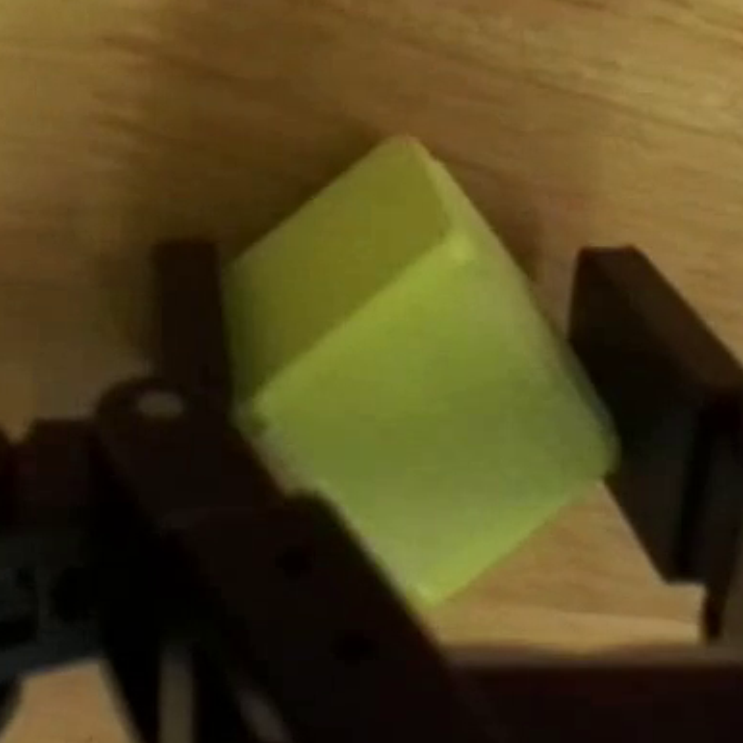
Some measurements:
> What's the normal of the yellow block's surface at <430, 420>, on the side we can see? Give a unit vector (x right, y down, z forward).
[0.22, 0.29, -0.93]
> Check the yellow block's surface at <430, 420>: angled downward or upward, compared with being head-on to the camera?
down
